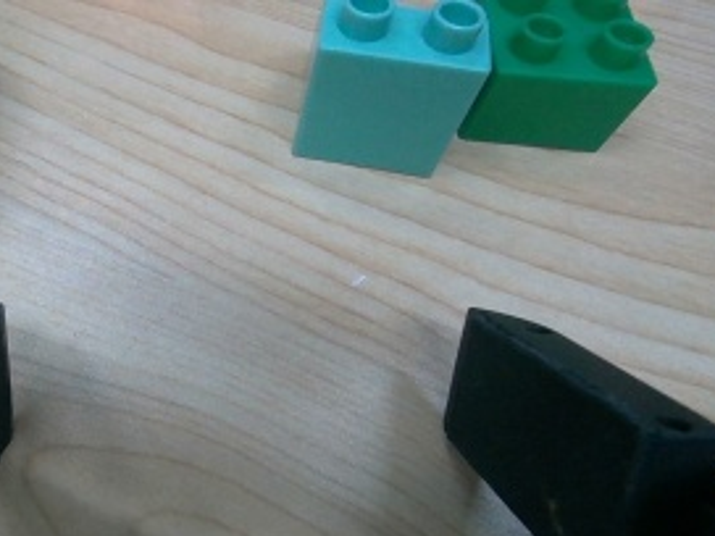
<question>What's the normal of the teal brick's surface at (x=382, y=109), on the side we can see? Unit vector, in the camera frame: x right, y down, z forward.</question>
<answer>x=-0.04, y=0.83, z=-0.56</answer>
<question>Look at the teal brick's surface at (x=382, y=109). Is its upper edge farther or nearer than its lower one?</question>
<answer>nearer</answer>
